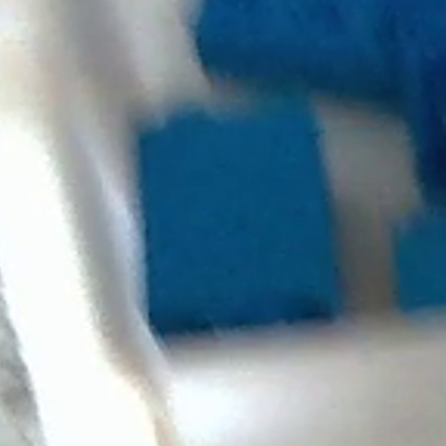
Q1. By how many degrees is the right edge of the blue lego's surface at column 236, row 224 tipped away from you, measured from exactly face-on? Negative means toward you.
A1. -8

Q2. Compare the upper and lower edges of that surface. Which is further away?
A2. Upper

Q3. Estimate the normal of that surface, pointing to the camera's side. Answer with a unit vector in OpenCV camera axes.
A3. [-0.13, -0.43, -0.89]

